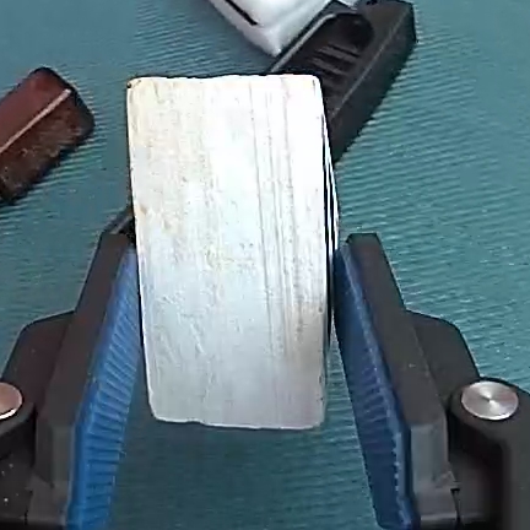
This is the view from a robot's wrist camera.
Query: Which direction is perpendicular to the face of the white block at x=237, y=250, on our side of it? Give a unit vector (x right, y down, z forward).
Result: (-0.09, 0.28, -0.96)
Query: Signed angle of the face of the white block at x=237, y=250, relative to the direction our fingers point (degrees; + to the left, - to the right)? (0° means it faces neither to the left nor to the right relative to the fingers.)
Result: 8
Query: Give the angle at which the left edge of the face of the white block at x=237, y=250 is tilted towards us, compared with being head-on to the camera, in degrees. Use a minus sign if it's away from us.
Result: -7
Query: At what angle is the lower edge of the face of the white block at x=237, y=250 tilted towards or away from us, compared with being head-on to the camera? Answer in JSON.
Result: {"direction": "away", "degrees": 15}
